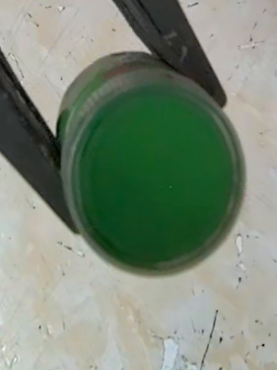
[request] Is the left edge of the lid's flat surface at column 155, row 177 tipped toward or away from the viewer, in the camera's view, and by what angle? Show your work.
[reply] Normal (right, down, forward): [0.11, 0.26, -0.96]
Result: Toward the viewer by 8 deg
